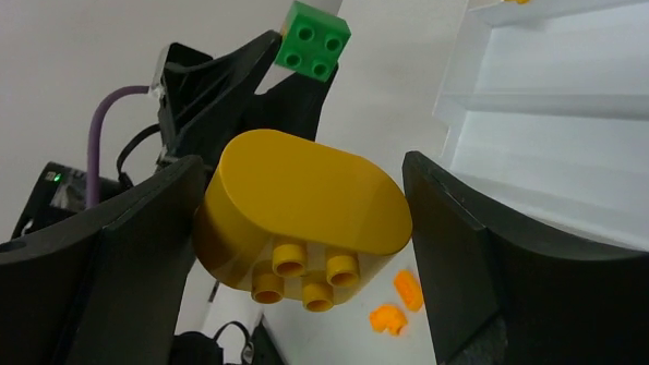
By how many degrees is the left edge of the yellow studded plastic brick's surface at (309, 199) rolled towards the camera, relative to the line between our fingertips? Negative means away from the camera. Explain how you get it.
Normal (right, down, forward): [0.39, -0.60, -0.70]
Line between the fingertips: [1.00, -0.01, 0.00]
Result: 23
